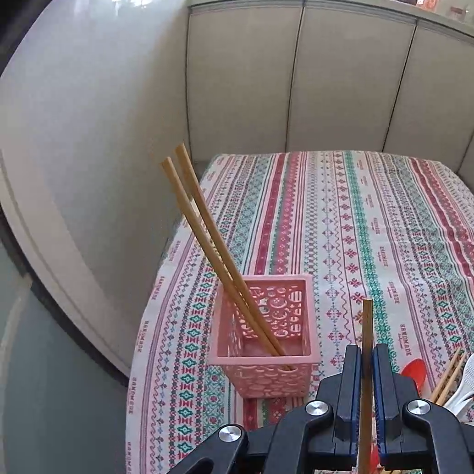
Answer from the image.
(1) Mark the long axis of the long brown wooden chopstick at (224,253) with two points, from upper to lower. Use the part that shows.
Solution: (178,145) and (282,355)
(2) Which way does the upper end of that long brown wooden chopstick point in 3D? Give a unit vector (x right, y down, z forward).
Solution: x=-0.44, y=-0.89, z=-0.15
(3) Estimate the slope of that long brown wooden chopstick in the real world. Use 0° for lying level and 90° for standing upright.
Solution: 55°
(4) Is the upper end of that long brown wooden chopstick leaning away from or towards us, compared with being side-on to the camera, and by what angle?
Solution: Towards by 12°
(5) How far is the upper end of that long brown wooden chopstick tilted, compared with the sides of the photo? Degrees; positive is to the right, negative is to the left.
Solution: -26
